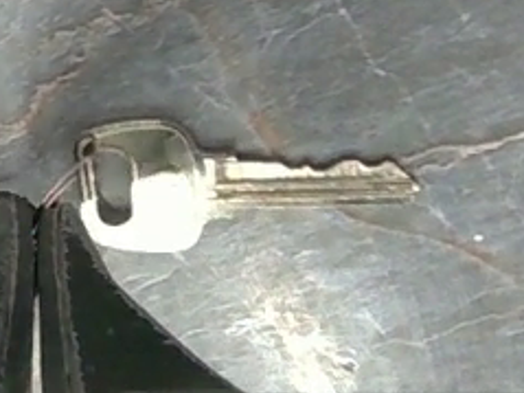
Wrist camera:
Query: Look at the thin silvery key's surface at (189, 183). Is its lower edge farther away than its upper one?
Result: yep
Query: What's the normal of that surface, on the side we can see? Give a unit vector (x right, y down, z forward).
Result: x=0.03, y=0.49, z=-0.87
